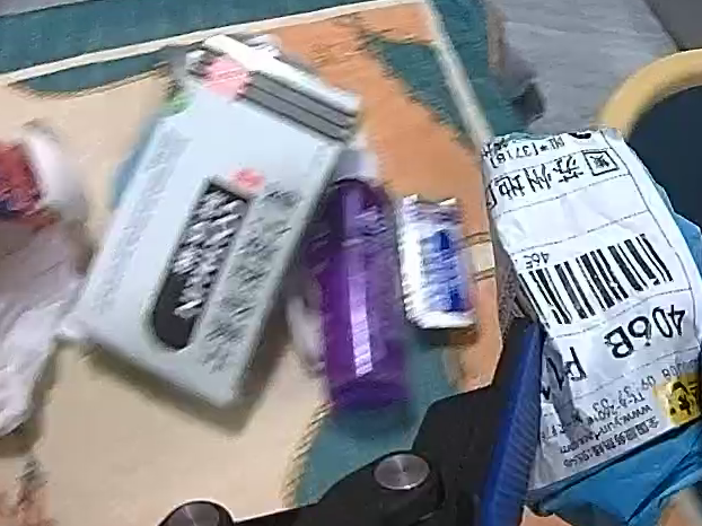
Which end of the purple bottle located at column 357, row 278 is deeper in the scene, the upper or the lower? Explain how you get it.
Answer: Ends: lower column 371, row 408; upper column 350, row 148
Axis, upper to lower (right, down, forward): (0.05, 0.88, -0.47)
Result: Upper.
